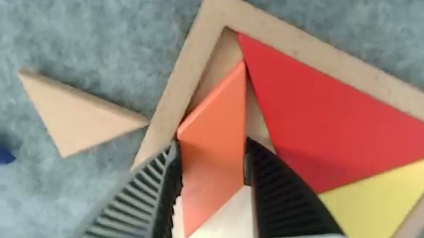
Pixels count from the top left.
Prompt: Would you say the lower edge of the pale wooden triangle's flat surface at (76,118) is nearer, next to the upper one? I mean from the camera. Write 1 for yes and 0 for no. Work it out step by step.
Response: Normal (right, down, forward): x=0.01, y=0.31, z=-0.95
Result: 0

